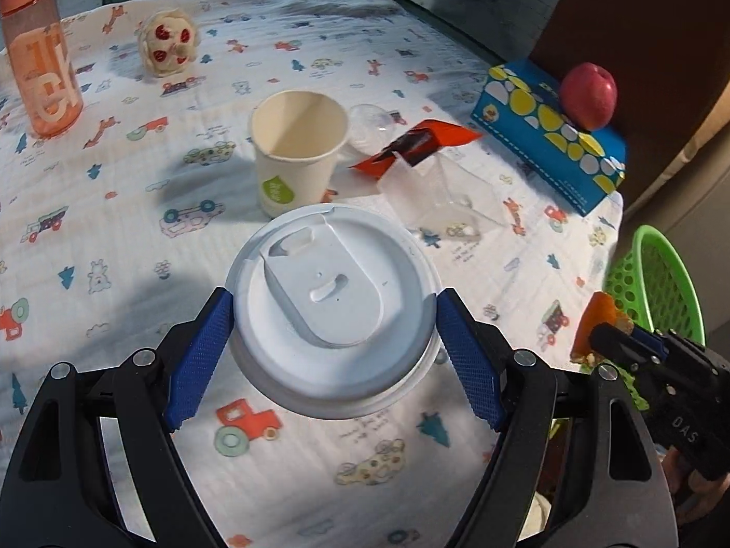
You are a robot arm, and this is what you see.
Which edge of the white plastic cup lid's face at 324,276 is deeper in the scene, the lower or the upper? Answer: upper
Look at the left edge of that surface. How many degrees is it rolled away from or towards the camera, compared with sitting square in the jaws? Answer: 4 degrees towards
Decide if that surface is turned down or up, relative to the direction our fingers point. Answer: up
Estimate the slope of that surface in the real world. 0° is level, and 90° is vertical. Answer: 10 degrees
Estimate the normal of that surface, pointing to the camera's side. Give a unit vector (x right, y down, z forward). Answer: x=0.16, y=-0.30, z=-0.94
